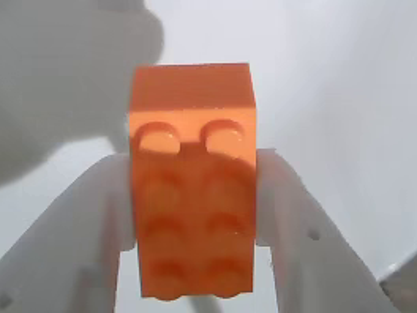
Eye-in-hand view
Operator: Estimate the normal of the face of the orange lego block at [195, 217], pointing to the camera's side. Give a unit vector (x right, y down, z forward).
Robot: [0.06, 0.53, -0.84]
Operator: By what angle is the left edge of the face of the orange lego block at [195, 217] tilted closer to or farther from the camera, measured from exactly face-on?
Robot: closer by 3 deg
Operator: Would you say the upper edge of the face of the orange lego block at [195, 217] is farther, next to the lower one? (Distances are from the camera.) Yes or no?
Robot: no
